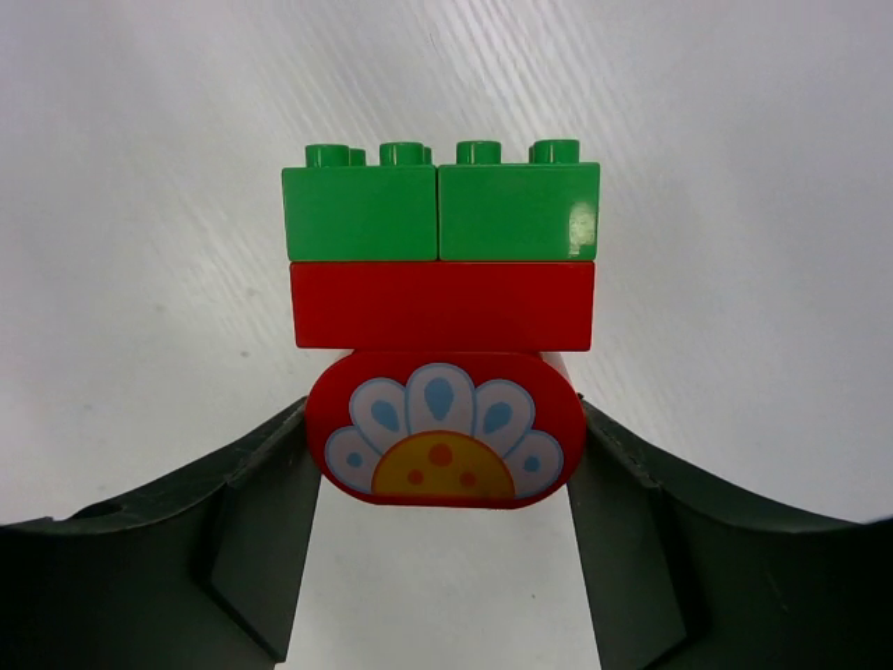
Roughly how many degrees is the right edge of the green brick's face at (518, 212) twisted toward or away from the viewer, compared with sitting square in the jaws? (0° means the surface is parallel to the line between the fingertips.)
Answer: toward by 4°
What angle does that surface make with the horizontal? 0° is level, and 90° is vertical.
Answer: 4°
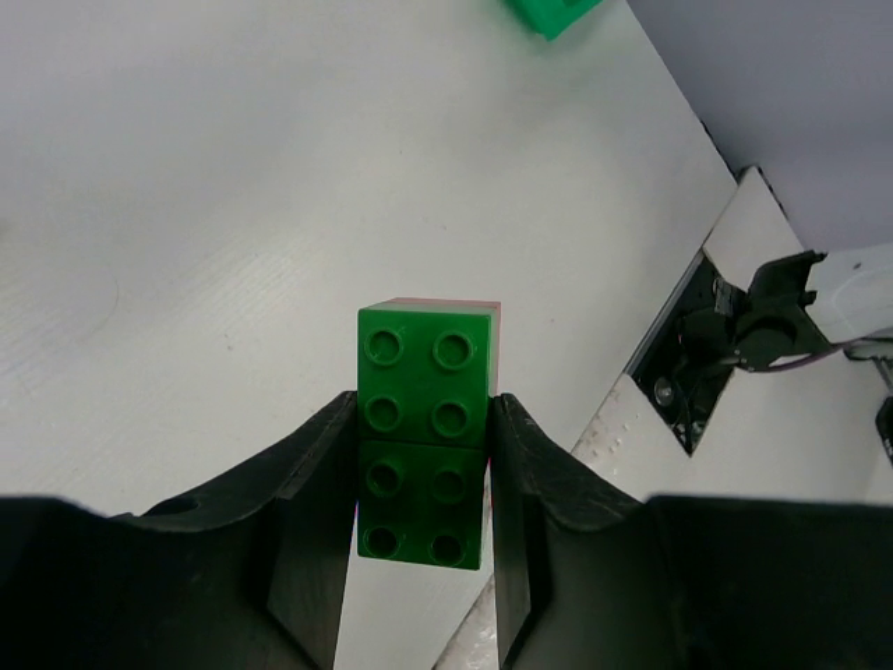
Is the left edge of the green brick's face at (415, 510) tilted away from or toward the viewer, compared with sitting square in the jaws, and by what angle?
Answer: away by 7°
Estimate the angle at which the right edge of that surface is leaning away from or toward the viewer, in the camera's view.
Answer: toward by 11°
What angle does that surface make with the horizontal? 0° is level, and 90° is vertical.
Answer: 39°
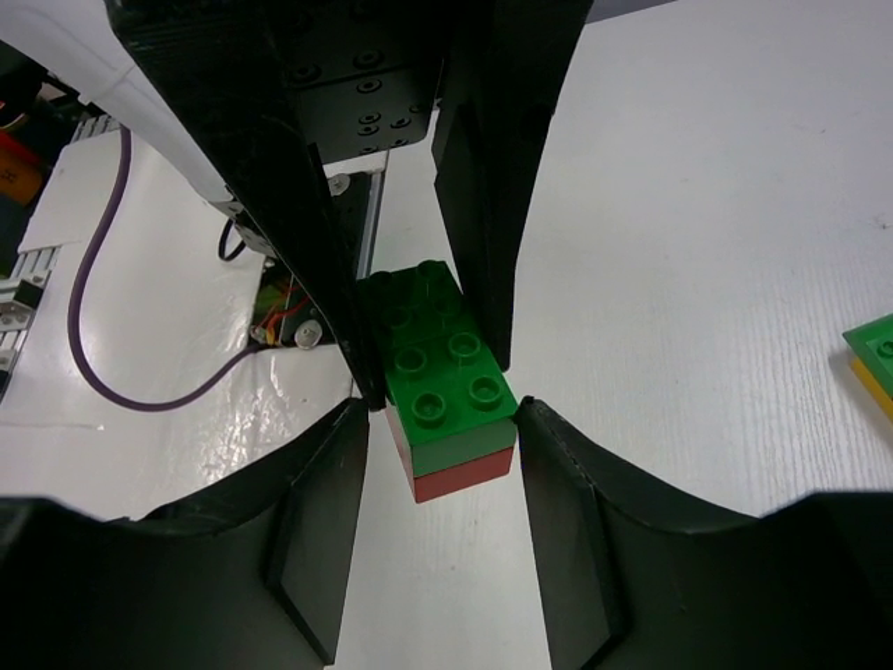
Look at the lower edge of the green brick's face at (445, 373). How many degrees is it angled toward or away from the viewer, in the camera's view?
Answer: toward by 34°
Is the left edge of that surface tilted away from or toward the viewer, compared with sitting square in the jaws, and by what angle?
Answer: toward by 2°
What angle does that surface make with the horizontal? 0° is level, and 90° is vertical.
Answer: 25°
